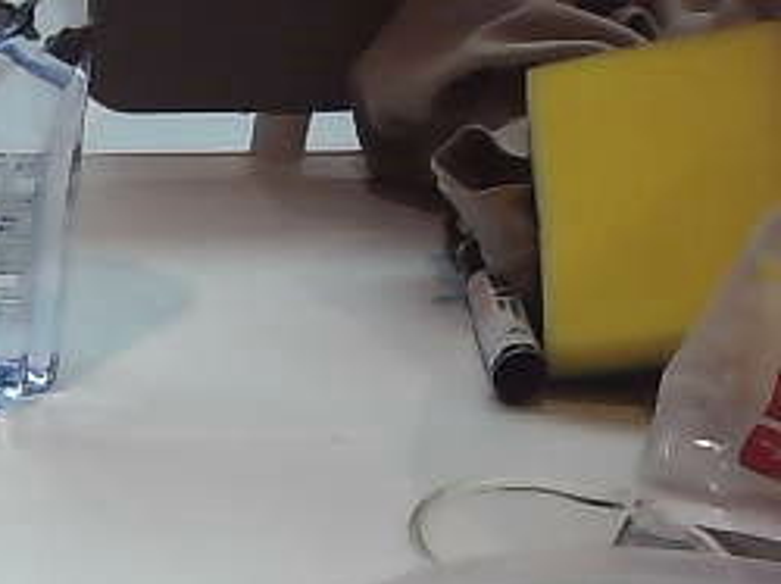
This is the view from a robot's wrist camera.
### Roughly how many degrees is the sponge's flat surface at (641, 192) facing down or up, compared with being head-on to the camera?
Up by 28°.

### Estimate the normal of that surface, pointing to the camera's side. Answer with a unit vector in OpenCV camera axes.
[-0.11, -0.43, -0.90]

